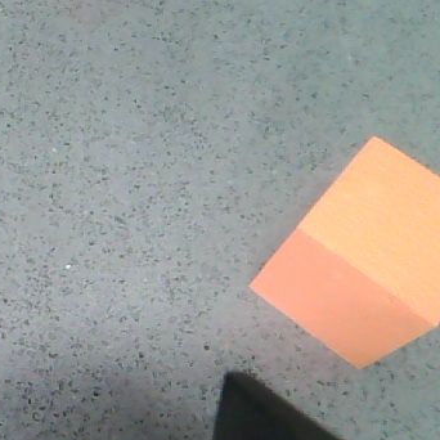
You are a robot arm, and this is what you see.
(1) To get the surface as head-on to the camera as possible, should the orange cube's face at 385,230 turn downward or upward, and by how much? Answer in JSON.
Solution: {"turn": "down", "degrees": 30}
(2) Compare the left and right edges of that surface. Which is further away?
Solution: the right edge
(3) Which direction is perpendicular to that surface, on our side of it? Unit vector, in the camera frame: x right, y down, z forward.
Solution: [0.26, -0.46, -0.85]
